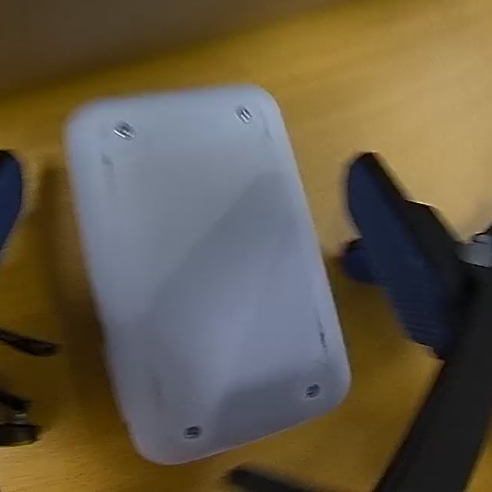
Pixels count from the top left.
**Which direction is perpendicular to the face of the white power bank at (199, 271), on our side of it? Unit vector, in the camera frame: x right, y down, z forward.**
x=0.33, y=-0.05, z=-0.94

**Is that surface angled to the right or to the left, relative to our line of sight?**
right

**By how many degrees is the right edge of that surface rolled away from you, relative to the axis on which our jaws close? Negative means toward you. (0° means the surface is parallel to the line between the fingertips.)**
11

